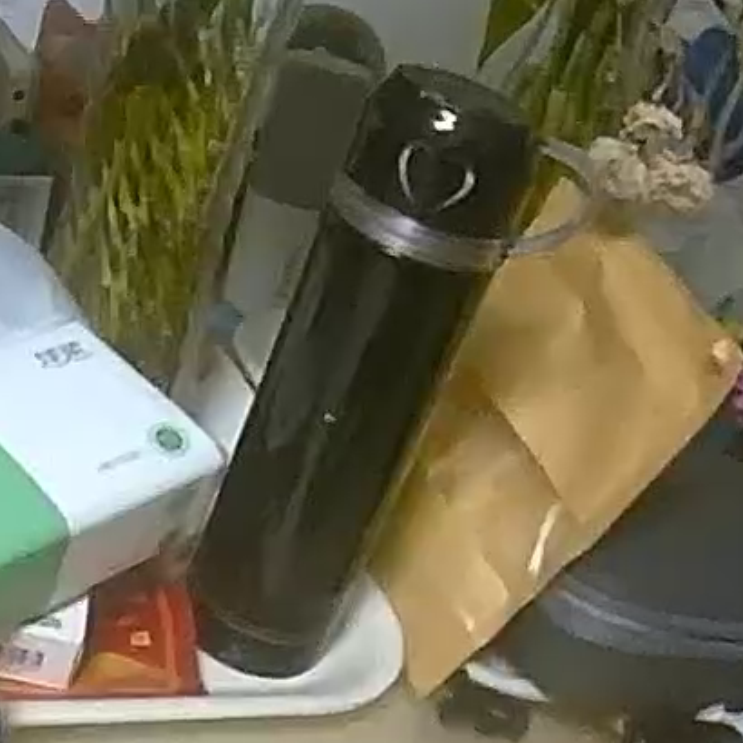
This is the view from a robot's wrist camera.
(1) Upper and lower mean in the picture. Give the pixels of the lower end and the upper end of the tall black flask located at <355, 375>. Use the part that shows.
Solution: <240, 673> and <462, 76>
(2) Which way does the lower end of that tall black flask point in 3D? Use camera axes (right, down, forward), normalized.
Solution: (-0.33, 0.84, 0.44)
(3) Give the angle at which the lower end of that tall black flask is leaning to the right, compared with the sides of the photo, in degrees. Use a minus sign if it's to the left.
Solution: -20
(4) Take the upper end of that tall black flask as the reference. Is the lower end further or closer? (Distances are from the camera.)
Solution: Further
